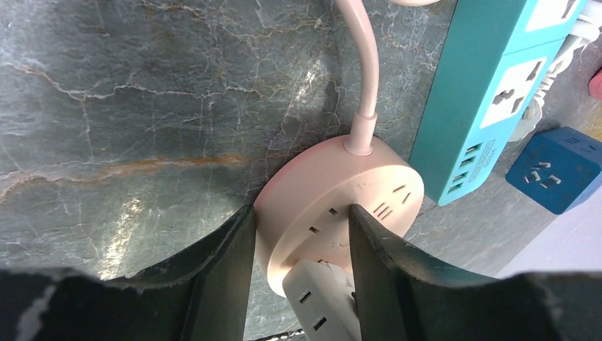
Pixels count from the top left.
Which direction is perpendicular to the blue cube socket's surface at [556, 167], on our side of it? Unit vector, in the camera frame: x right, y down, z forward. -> (-0.88, 0.15, -0.45)
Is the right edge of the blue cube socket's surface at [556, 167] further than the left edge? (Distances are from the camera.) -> No
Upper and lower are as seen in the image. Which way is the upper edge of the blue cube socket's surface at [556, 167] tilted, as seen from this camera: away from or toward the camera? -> Toward
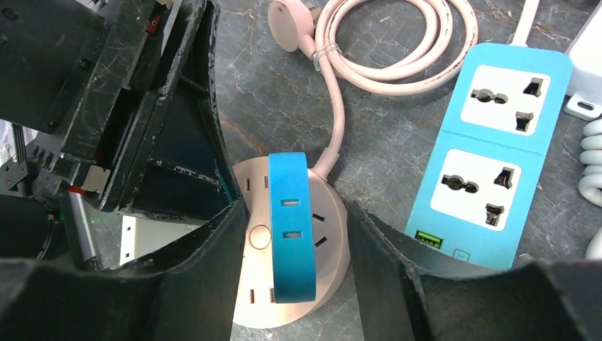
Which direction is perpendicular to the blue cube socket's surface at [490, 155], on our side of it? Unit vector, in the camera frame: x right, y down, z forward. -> (-0.32, -0.25, -0.91)
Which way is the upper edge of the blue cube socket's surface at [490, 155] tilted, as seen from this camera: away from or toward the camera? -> Away
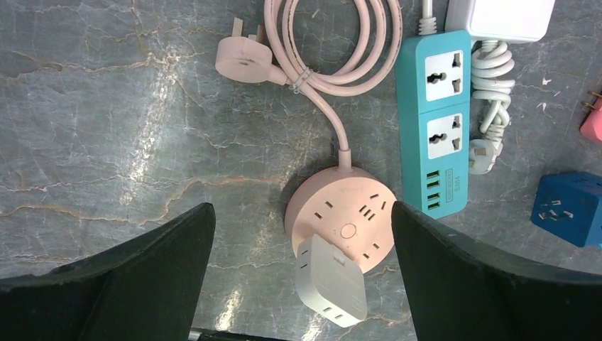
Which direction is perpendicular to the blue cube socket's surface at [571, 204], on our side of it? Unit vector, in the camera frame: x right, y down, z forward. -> (-0.97, 0.08, -0.21)
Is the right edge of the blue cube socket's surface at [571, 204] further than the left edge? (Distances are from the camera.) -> No
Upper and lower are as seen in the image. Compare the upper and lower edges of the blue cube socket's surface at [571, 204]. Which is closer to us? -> Upper
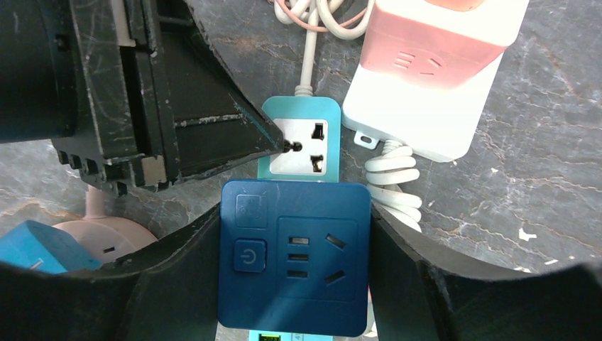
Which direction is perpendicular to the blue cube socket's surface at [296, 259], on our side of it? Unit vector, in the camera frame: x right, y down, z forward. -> (-0.06, -0.10, -0.99)
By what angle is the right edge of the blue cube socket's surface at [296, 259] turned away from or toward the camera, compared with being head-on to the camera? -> 4 degrees toward
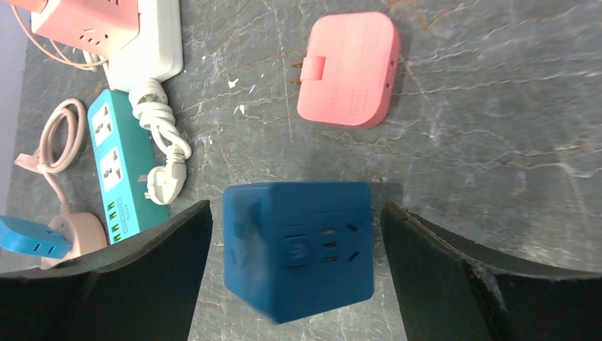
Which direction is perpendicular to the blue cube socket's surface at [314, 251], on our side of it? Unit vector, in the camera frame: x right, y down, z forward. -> (0.49, -0.09, -0.86)
